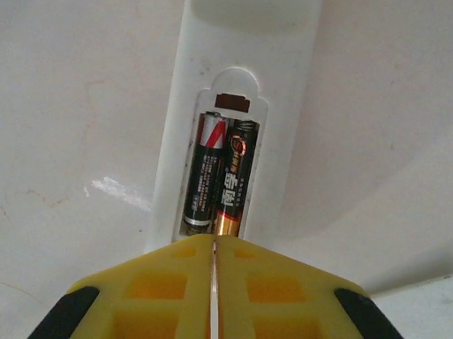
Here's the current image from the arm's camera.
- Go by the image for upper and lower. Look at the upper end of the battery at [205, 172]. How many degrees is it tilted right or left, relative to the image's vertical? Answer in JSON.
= {"direction": "right", "degrees": 9}
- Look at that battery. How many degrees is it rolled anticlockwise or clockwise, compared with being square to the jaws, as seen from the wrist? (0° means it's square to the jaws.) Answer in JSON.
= {"direction": "clockwise", "degrees": 9}
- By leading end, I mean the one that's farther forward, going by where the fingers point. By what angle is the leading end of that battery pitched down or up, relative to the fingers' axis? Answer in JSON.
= {"direction": "up", "degrees": 70}
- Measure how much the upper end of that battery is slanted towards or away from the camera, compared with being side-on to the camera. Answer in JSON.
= {"direction": "towards", "degrees": 14}
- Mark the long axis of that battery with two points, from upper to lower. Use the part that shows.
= [214, 113] and [194, 235]
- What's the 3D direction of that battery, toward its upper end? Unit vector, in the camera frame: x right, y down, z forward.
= (0.17, -0.96, -0.22)
